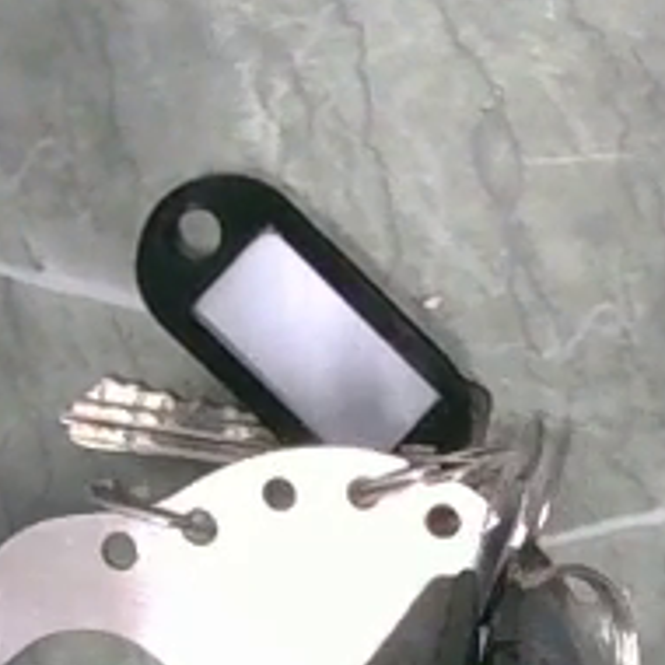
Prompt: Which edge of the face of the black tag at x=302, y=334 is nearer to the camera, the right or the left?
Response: Right.

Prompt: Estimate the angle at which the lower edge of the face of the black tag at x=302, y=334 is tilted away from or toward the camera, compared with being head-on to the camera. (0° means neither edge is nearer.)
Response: 3° away.

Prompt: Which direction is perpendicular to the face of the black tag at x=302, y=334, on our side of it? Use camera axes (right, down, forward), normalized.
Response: x=-0.19, y=0.04, z=-0.98

